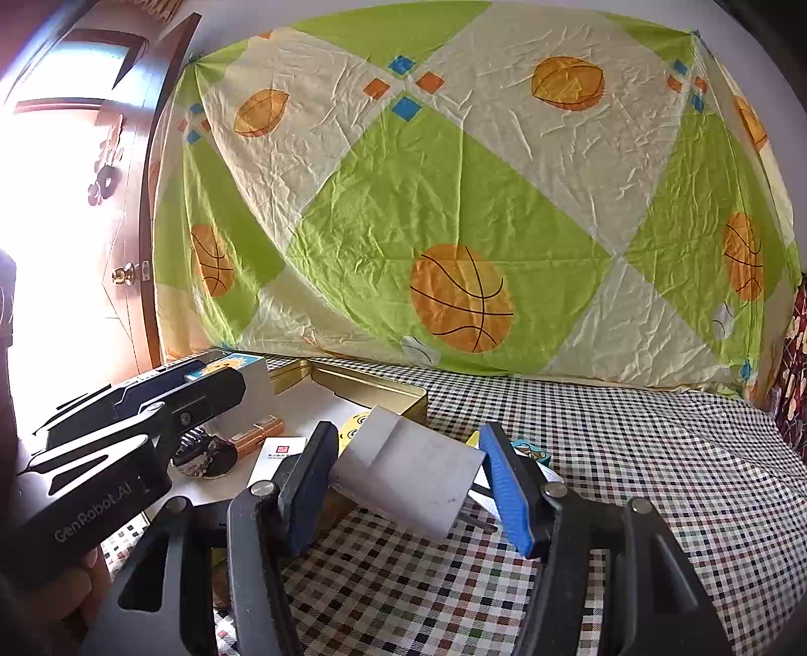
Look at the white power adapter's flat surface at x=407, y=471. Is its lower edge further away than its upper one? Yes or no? No
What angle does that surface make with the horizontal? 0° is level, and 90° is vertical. 31 degrees
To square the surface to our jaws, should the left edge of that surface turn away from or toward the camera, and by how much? Turn it 1 degree toward the camera
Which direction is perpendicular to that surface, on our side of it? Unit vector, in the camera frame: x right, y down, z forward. (-0.02, -0.72, -0.69)
